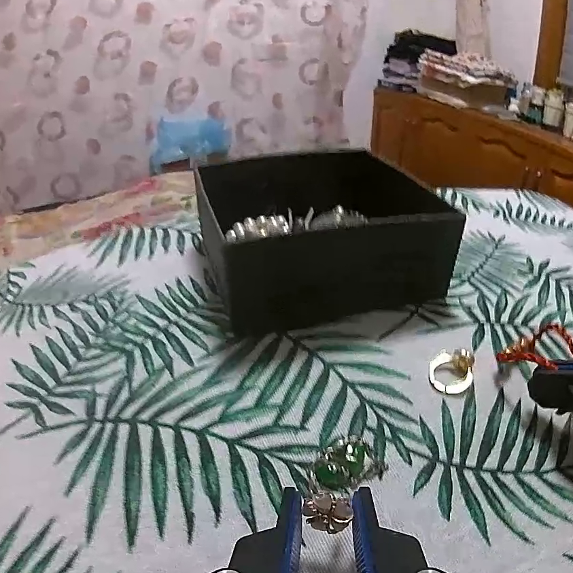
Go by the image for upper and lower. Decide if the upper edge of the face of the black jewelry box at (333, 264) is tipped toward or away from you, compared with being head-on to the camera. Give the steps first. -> Normal (right, down, forward): (0.29, 0.54, -0.79)
Result: toward me
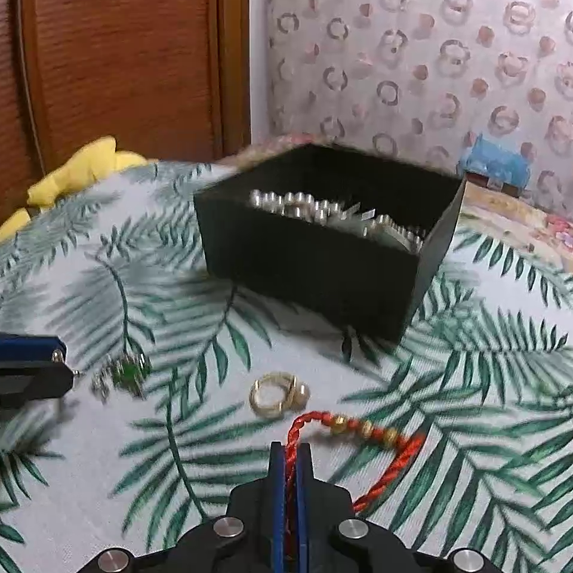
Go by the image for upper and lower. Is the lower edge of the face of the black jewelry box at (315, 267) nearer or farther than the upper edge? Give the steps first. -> Normal (right, down, forward): (-0.54, 0.53, -0.66)
Result: farther
